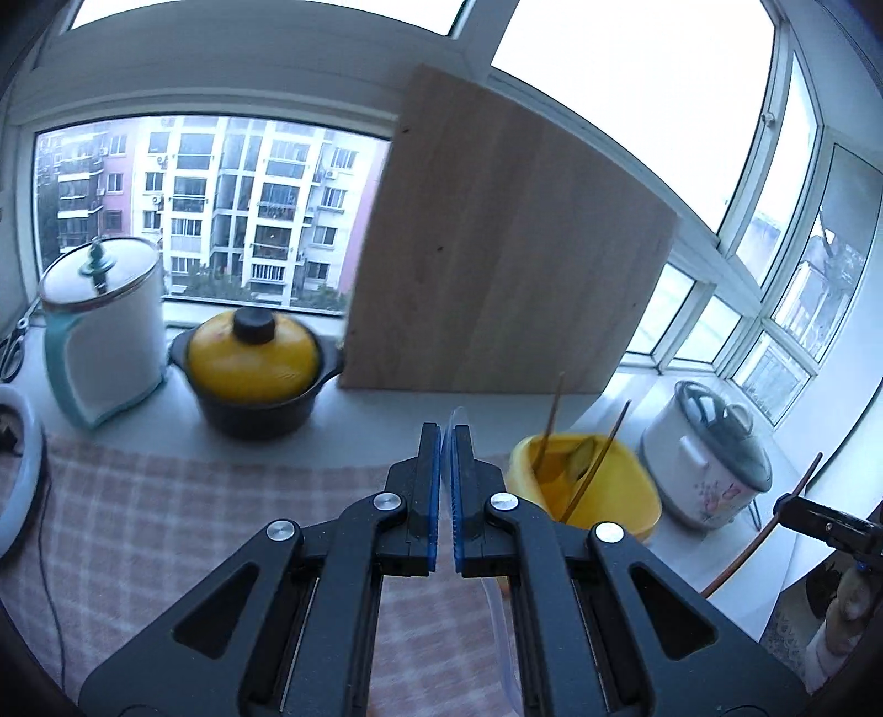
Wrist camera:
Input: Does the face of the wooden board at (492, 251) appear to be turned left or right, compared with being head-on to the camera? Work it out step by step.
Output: Normal (right, down, forward): (0.34, 0.53, -0.78)
Result: right
